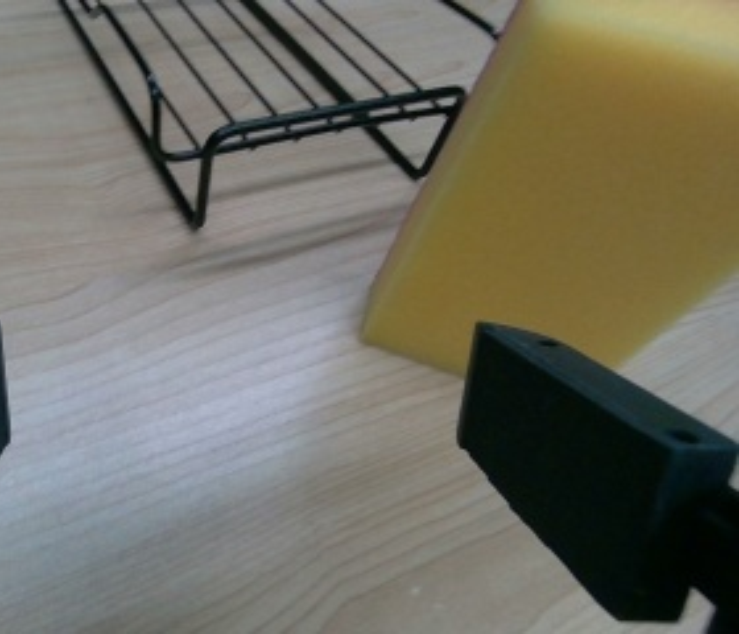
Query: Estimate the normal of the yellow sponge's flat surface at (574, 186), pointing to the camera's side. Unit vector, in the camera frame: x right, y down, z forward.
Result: [-0.15, 0.71, -0.69]
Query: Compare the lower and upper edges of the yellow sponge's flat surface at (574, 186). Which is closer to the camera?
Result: The upper edge
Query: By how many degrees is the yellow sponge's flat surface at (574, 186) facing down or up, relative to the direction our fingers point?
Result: 32 degrees down
